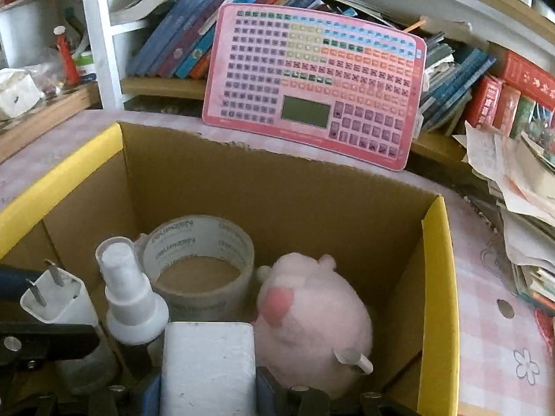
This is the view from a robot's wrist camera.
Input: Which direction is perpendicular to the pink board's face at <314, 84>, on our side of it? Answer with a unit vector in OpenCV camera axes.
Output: [-0.21, 0.17, -0.96]
